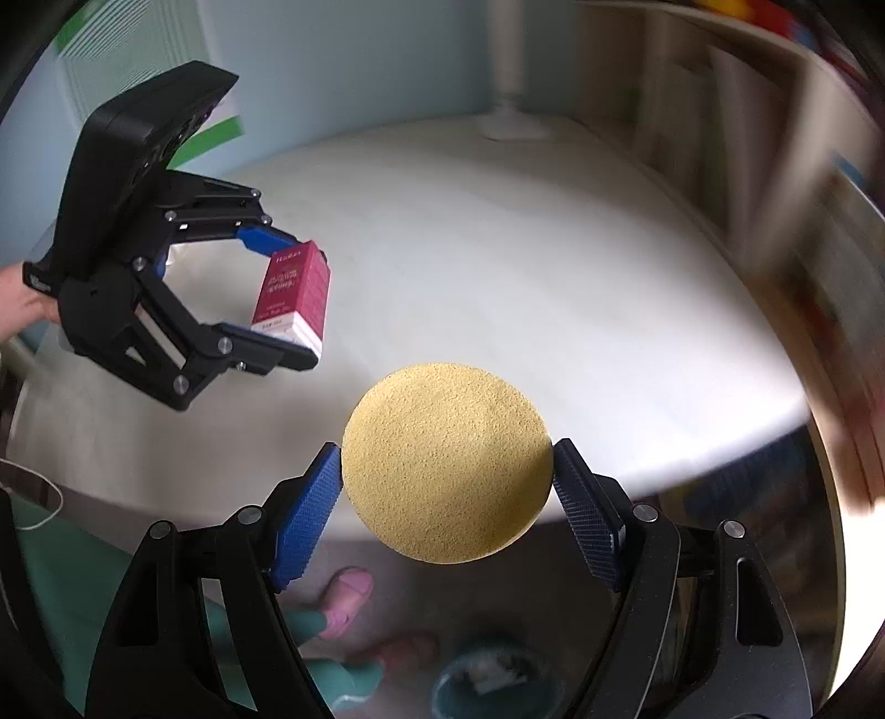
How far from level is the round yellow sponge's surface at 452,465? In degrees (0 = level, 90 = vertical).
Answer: 4°
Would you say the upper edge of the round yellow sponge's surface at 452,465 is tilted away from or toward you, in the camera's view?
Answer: away from me
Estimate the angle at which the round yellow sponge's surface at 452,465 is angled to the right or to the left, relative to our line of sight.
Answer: 1° to the left
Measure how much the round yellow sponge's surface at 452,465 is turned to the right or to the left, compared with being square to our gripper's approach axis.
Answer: 3° to the left
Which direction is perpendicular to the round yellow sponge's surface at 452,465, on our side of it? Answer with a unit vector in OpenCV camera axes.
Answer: (-0.04, -0.51, -0.86)
